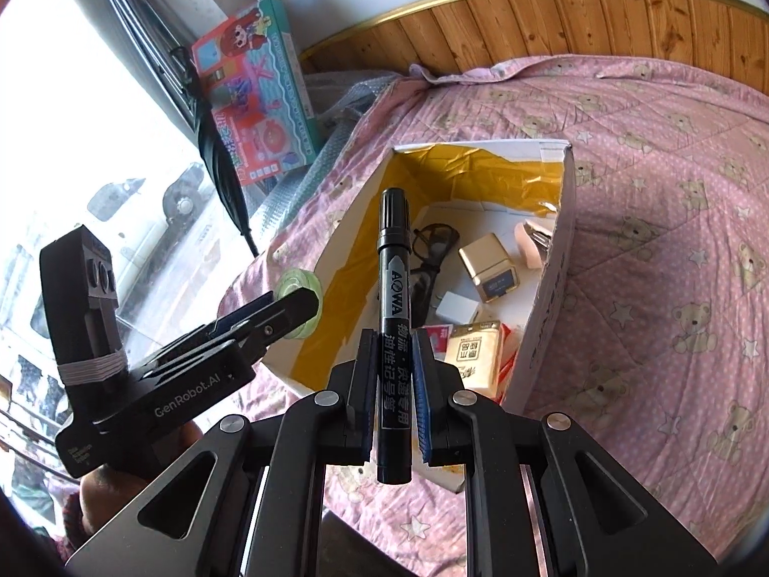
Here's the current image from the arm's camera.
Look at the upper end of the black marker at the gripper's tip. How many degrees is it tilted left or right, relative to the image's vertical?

0°.

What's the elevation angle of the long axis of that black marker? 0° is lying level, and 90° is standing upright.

2°.

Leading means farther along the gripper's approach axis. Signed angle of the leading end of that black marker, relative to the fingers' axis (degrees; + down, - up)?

-41

